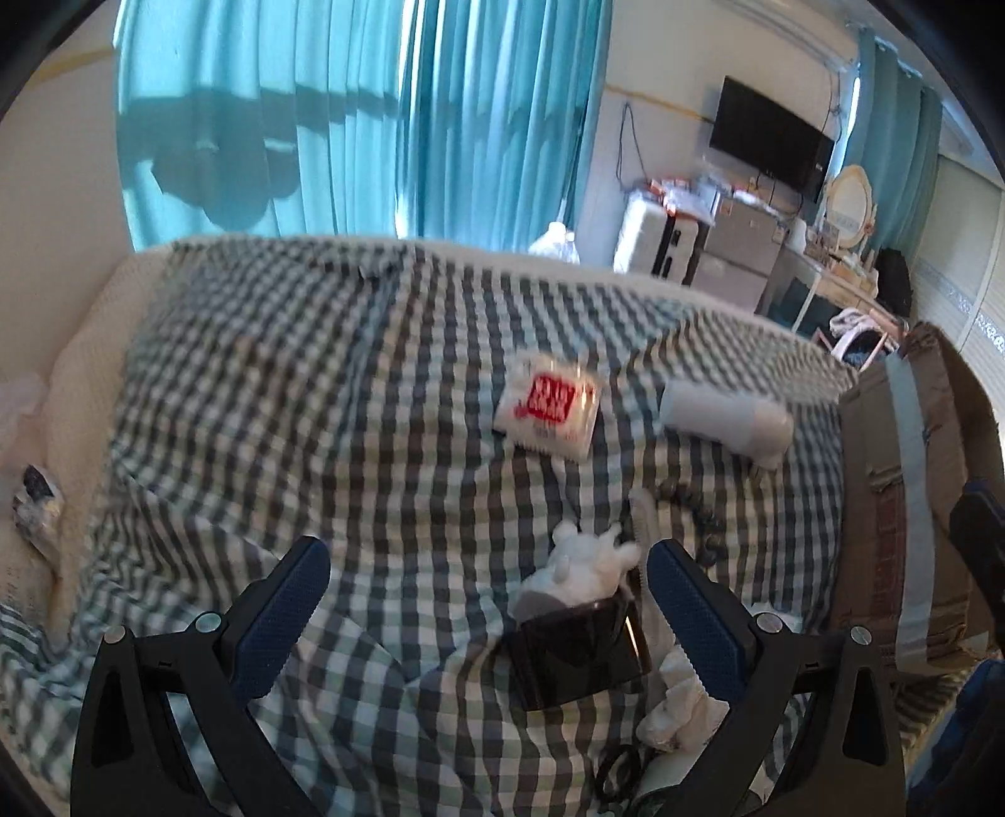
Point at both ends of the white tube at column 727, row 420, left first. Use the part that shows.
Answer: column 662, row 397 and column 790, row 444
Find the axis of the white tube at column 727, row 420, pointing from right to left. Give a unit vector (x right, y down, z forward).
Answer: x=-0.92, y=-0.28, z=0.28
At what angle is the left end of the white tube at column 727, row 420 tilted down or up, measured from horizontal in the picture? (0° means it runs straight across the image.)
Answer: 20 degrees up
